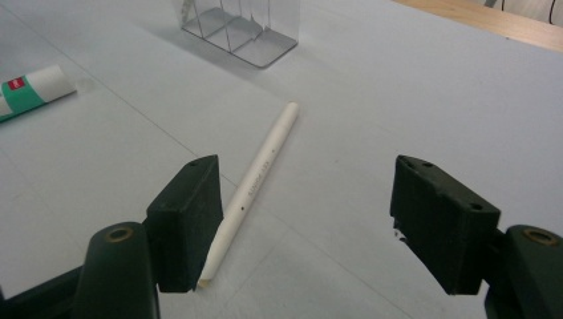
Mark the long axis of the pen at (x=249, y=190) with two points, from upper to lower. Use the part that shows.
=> (x=295, y=102) and (x=198, y=286)
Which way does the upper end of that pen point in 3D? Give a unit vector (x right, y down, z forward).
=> x=0.38, y=-0.77, z=0.51
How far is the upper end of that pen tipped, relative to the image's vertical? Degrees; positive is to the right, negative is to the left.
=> 28
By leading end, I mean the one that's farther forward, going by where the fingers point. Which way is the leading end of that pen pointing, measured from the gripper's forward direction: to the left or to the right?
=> to the right
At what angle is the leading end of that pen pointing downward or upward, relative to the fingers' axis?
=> upward by 39 degrees
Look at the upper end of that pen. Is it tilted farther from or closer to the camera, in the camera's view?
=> farther from the camera
